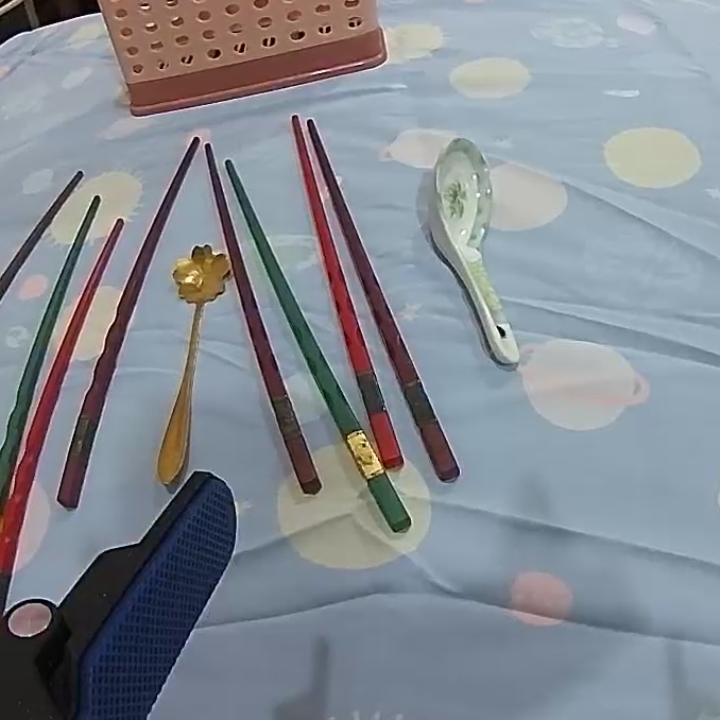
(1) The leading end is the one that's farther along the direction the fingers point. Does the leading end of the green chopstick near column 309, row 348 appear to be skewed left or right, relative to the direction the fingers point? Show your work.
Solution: Ends: upper column 226, row 161; lower column 405, row 531
Axis, lower to upper (right, down, forward): x=-0.38, y=-0.68, z=0.62
Fingers: x=0.20, y=-0.35, z=0.91
Result: left
